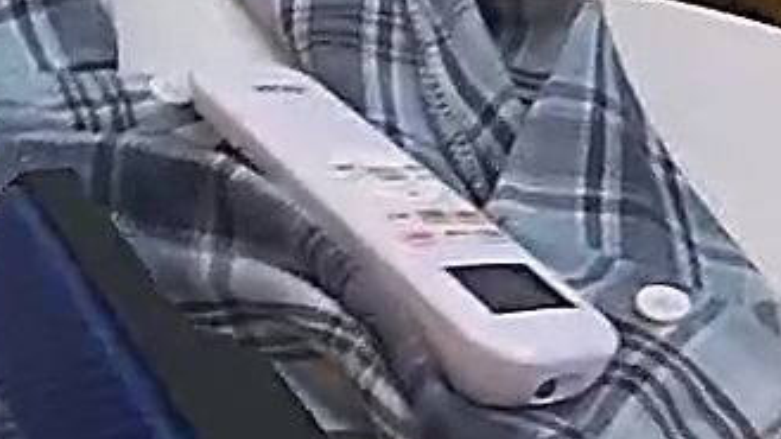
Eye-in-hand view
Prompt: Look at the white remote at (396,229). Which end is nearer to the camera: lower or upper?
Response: the lower end

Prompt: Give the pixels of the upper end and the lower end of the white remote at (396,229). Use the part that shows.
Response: (213,52) and (571,410)

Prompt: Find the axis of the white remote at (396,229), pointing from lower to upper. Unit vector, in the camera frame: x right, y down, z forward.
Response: [-0.52, -0.49, 0.70]

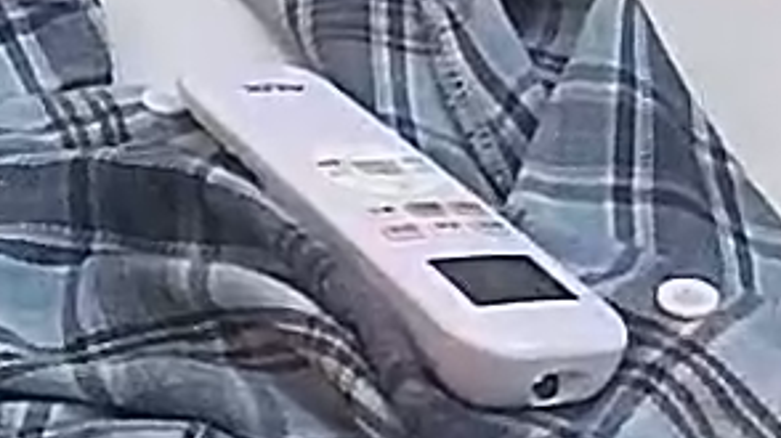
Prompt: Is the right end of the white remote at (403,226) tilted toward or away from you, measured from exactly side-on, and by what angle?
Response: 51 deg toward me

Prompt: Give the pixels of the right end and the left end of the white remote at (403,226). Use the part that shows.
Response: (588,406) and (208,55)

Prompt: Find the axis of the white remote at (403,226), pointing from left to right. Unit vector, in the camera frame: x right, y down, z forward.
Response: [0.49, 0.42, -0.77]

